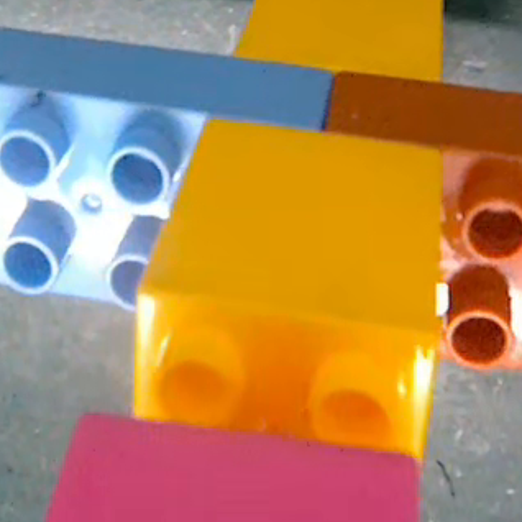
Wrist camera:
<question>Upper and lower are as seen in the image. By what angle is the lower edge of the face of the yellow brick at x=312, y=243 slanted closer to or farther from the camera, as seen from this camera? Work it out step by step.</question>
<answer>Normal (right, down, forward): x=0.08, y=-0.81, z=-0.58
Result: 56 deg closer</answer>
